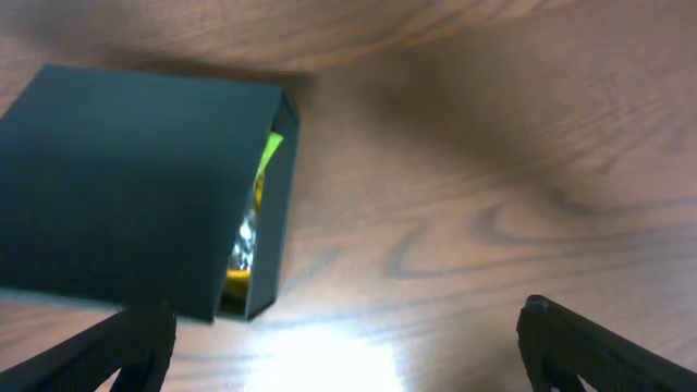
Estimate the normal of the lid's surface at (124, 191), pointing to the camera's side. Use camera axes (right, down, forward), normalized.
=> x=-0.01, y=-0.48, z=-0.88
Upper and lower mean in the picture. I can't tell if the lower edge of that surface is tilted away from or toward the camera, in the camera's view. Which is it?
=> toward
